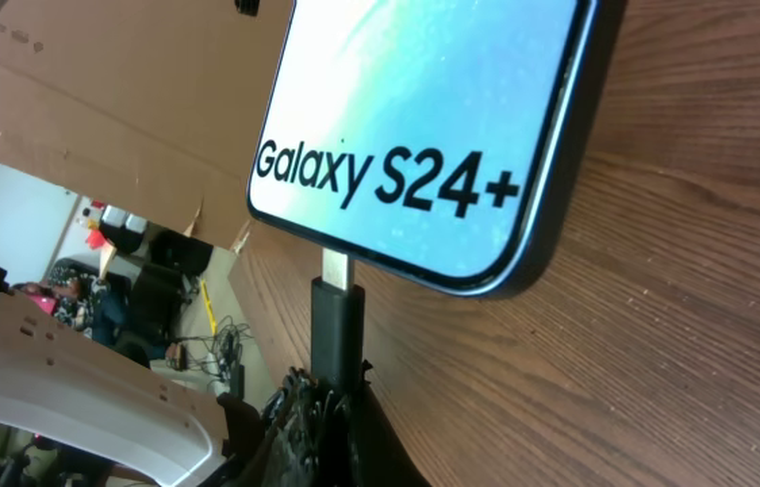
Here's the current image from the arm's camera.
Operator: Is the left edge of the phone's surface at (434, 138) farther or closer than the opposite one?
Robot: farther
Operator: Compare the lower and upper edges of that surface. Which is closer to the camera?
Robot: lower
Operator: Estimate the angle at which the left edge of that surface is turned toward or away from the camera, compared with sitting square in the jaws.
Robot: away by 48 degrees
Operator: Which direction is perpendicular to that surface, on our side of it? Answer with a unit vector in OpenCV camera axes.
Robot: [-0.69, -0.18, -0.71]
